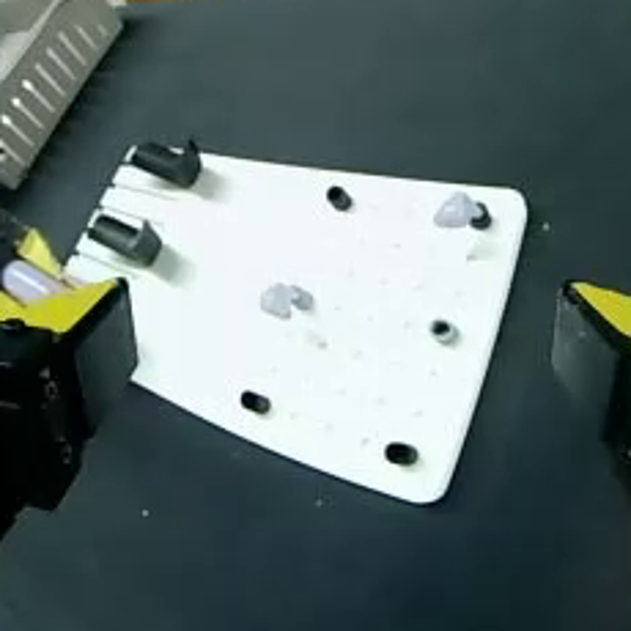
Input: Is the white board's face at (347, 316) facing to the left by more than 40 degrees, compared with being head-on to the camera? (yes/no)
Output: No.
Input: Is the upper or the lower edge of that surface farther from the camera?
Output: Upper.
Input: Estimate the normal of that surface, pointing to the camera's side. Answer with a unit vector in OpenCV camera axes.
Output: x=-0.44, y=-0.31, z=-0.84
